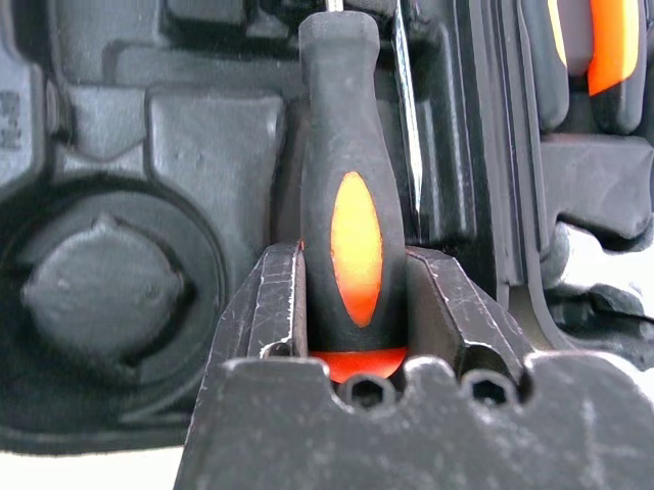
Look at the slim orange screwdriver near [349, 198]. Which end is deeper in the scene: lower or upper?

Upper.

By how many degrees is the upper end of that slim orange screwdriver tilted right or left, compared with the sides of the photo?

Left by 4 deg.

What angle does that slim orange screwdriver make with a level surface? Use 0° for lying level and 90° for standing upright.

0 deg.

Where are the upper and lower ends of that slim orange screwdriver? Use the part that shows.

[336, 0] and [360, 380]

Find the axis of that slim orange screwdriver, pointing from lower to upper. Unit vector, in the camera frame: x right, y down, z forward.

[-0.06, -0.99, 0.10]

